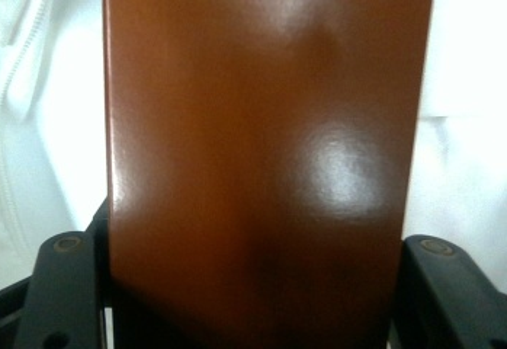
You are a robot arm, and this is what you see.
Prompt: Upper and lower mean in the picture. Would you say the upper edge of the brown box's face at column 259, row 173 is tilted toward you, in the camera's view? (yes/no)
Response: Yes.

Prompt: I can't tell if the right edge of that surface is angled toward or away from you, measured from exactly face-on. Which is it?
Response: Away.

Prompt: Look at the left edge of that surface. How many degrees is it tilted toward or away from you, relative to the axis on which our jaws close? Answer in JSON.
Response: {"direction": "away", "degrees": 3}

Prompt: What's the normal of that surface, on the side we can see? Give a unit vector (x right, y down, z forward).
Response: x=0.13, y=0.15, z=-0.98

